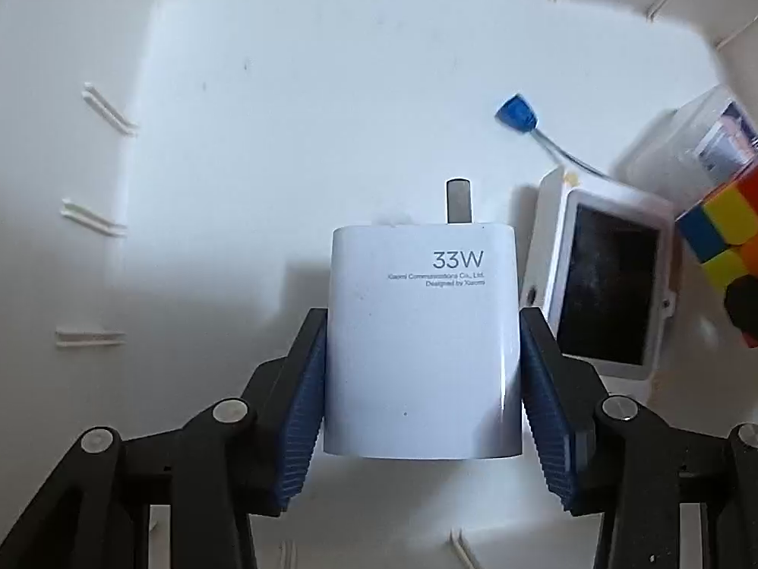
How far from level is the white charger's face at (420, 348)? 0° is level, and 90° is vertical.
13°
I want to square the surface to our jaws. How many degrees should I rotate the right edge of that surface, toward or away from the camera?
Turn it away from the camera by 2°
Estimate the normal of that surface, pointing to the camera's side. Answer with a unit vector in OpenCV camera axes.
x=-0.11, y=-0.13, z=-0.99
